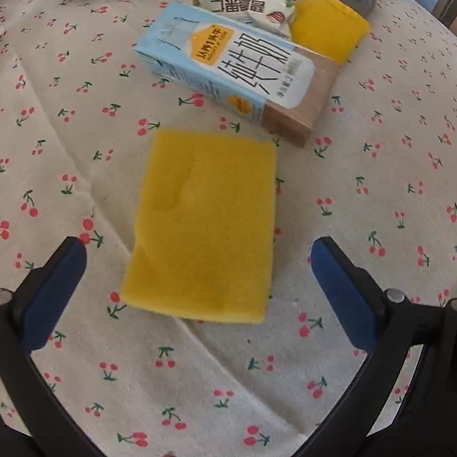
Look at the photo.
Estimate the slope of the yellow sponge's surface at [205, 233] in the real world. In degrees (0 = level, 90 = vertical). 1°
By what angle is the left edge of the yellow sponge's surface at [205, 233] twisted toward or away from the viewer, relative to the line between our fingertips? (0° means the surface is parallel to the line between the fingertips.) away by 1°
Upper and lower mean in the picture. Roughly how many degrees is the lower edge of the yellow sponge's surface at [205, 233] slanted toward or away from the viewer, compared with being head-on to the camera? toward by 11°
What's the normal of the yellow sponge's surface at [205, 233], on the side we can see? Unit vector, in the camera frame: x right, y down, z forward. x=0.10, y=-0.20, z=-0.97
